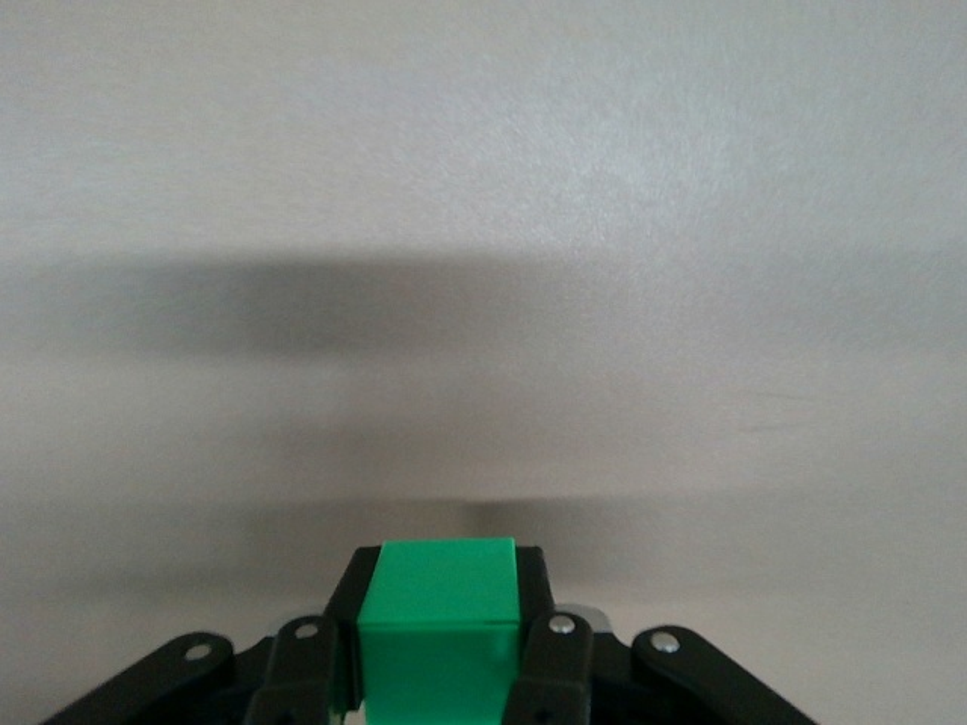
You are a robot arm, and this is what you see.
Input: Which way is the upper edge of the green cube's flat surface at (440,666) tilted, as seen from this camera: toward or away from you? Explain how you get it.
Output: Normal (right, down, forward): (-0.03, 0.24, -0.97)
Result: Toward.
